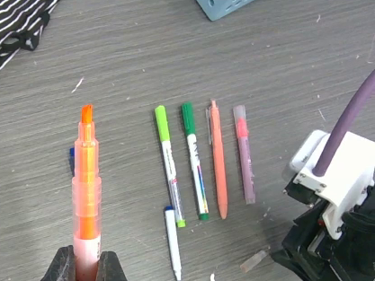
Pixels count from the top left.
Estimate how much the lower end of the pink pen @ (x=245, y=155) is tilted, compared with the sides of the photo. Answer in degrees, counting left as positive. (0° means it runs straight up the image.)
-7
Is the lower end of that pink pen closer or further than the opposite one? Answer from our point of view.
Closer
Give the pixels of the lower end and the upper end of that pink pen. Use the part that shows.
(x=250, y=203) and (x=239, y=105)
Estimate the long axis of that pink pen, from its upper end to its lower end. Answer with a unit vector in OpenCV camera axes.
x=0.11, y=0.94, z=-0.33
